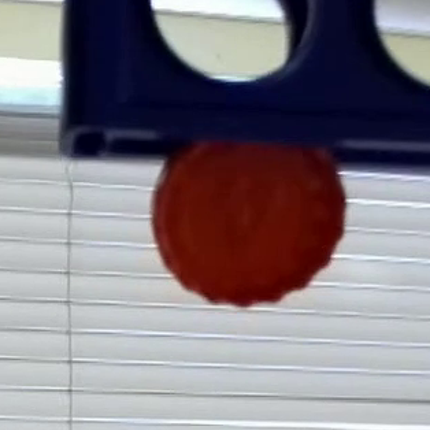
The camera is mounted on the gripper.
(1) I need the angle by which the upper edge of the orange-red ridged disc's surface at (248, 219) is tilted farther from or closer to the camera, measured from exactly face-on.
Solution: 4 deg farther from the camera
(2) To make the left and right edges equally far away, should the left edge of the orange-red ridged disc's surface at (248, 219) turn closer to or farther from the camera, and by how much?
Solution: Turn it 15 deg farther from the camera
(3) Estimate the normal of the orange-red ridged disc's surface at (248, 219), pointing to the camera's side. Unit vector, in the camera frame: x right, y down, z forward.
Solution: (0.22, -0.08, -0.97)
